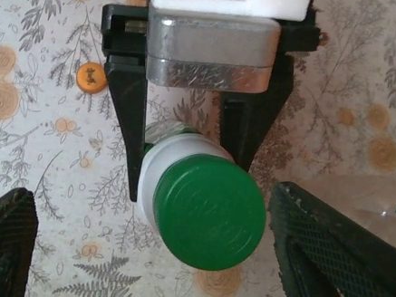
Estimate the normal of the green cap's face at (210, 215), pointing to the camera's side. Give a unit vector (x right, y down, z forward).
(0.17, 0.13, -0.98)
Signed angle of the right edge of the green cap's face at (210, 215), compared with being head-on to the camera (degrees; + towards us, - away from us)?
-12
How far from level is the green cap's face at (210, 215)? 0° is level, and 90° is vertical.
12 degrees
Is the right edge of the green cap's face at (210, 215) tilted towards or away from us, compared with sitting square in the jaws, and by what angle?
2 degrees away from us
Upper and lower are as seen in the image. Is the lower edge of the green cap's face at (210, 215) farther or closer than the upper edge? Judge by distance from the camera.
Farther
